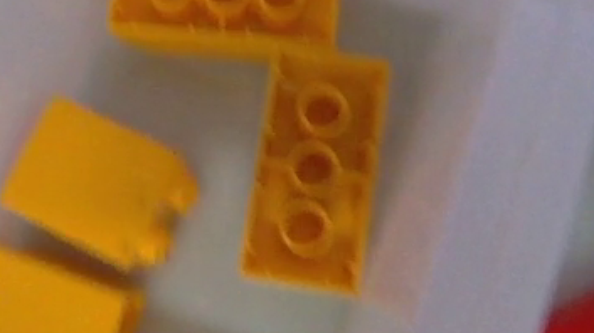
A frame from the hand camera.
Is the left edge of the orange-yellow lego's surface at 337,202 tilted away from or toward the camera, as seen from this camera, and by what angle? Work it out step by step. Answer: Normal (right, down, forward): [0.03, -0.13, -0.99]
Result: 5 deg toward
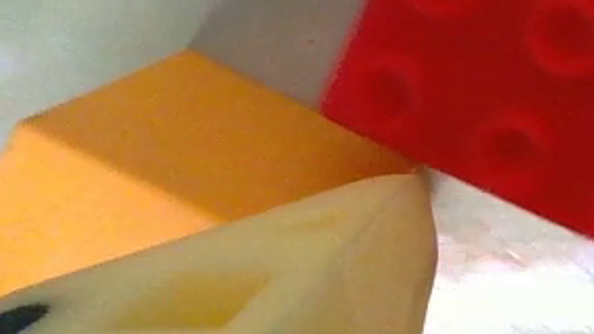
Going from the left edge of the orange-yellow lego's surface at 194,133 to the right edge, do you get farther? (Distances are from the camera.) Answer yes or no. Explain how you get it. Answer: Normal (right, down, forward): [0.36, -0.78, -0.51]
Result: yes
